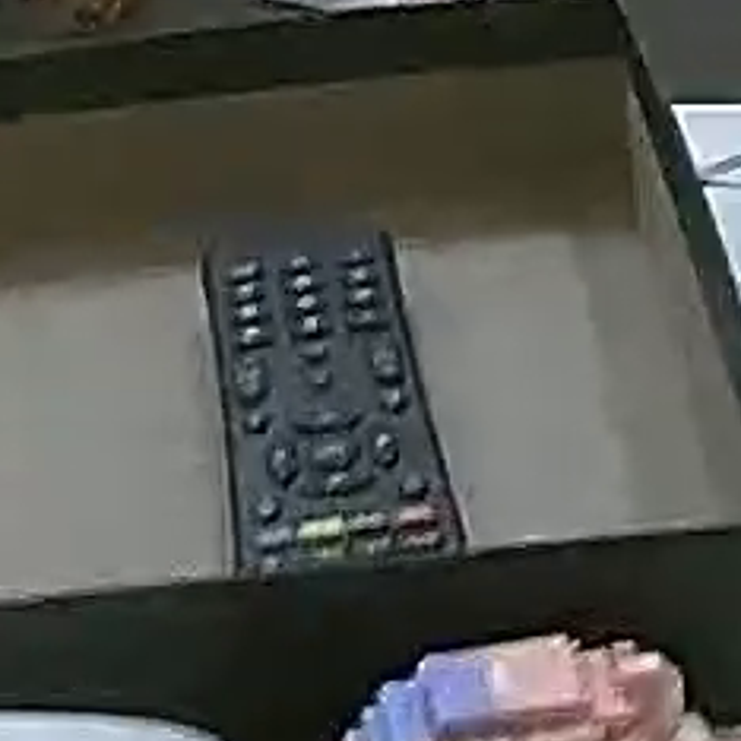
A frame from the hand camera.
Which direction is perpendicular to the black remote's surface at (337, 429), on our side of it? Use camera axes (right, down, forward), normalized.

(-0.10, -0.81, -0.58)

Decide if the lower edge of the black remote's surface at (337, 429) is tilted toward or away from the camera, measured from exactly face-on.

Toward

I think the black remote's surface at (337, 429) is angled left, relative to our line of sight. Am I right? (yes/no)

Yes

